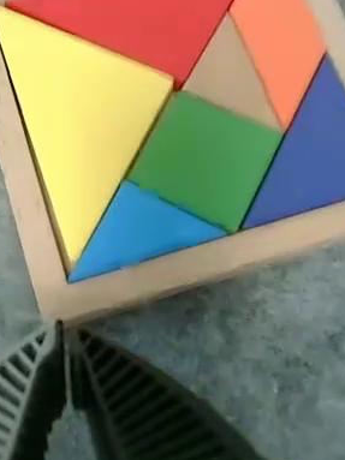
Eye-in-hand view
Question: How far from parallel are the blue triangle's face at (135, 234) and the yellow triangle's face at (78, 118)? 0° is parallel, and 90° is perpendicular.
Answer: 1°

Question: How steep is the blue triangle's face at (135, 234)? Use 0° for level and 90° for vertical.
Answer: 0°

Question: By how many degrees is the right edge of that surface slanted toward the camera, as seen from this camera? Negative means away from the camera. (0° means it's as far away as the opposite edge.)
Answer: -1

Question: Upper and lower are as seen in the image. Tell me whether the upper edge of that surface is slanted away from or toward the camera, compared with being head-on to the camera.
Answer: away from the camera

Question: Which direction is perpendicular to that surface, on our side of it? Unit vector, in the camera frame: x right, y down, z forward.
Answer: x=0.08, y=-0.31, z=-0.95

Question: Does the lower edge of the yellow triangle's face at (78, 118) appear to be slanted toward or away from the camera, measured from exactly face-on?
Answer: toward the camera

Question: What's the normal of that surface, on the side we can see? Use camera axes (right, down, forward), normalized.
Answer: x=0.09, y=-0.29, z=-0.95

